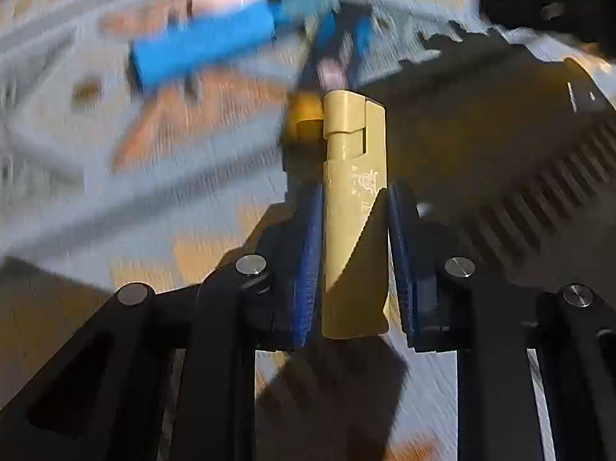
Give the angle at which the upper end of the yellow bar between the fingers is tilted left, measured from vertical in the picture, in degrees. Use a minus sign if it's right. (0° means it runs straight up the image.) 1
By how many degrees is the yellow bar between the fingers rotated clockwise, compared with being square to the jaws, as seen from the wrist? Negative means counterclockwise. -1
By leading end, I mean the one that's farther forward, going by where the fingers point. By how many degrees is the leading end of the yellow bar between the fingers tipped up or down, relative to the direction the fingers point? Up by 47°
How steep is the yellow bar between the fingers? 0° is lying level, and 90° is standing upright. 8°
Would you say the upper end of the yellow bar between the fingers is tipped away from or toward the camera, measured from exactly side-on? Away from the camera
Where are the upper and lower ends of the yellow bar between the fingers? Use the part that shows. (353,90) and (357,339)
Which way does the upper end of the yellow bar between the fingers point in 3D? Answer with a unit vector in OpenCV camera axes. [0.02, -0.99, 0.12]
